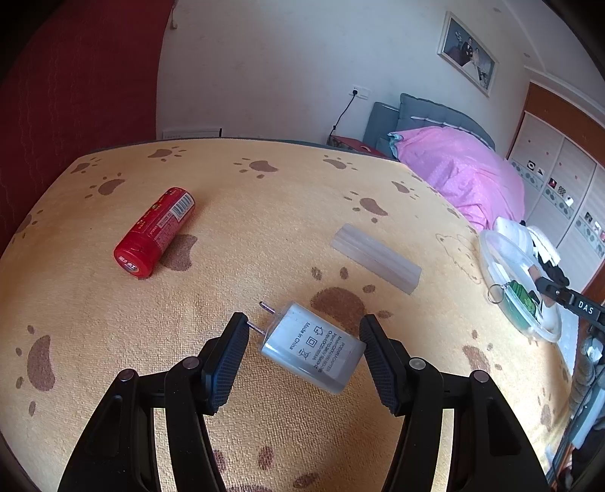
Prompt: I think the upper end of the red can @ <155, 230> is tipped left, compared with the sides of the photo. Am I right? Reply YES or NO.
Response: NO

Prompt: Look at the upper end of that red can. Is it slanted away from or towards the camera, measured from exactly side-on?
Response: away

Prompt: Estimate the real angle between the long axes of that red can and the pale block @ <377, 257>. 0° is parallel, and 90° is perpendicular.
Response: 58 degrees

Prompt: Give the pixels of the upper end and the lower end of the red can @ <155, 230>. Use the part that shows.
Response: <186, 190> and <127, 272>

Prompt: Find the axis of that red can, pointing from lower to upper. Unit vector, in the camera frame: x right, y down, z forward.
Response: x=0.07, y=-0.68, z=0.73

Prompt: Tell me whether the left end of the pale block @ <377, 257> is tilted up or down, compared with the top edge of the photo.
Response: up

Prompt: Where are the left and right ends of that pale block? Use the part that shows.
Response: <336, 231> and <417, 285>

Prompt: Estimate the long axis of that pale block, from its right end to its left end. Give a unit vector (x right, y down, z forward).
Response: x=-0.79, y=-0.54, z=0.30

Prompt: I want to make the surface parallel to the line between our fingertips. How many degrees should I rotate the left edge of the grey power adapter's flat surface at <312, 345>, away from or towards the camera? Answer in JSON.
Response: {"turn": "away", "degrees": 7}

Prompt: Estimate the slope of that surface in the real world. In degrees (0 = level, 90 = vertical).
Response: 9 degrees

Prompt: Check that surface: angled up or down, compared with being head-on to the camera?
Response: up

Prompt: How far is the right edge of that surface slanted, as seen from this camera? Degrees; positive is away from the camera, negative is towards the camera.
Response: 10

